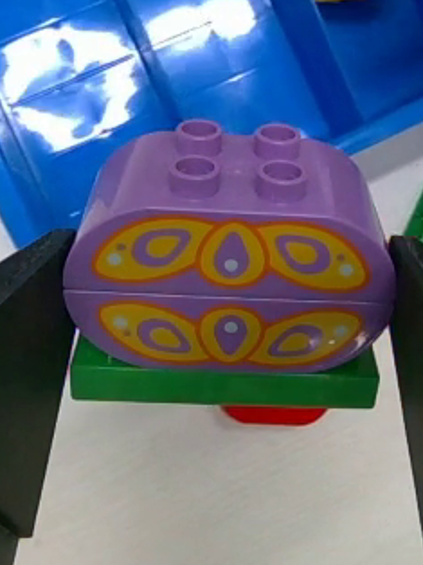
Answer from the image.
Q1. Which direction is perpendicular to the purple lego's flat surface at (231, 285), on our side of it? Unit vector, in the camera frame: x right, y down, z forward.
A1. x=-0.04, y=0.58, z=-0.82

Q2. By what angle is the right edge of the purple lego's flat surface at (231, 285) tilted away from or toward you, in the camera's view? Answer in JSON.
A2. {"direction": "toward", "degrees": 1}

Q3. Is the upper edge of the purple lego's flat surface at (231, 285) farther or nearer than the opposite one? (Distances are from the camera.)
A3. Nearer

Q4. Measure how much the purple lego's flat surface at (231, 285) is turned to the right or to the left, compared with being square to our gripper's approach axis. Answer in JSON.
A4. {"direction": "right", "degrees": 2}

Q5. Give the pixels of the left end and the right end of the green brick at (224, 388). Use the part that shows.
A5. (70, 381) and (377, 394)

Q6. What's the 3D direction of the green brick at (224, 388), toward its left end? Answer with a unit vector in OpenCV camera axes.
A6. x=-1.00, y=-0.05, z=-0.02

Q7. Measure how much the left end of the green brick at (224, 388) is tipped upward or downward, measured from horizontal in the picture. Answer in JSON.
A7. {"direction": "up", "degrees": 2}

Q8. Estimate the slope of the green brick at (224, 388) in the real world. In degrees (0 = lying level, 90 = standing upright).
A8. 6 degrees

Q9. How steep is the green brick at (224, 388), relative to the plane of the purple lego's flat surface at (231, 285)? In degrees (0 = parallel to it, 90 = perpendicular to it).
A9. 1 degree

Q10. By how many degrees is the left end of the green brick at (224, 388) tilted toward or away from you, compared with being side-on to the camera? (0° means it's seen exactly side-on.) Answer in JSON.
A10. {"direction": "toward", "degrees": 2}

